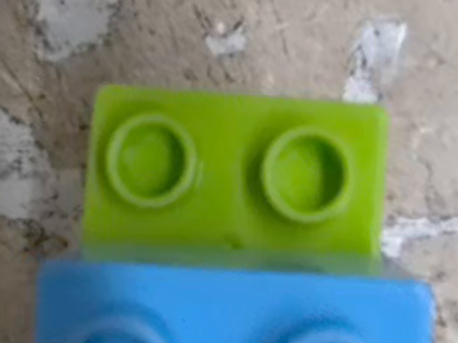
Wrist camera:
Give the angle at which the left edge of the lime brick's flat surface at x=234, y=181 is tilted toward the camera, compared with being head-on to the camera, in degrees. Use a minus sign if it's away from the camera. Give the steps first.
Normal (right, down, forward): (-0.04, -0.18, -0.98)
Result: -2
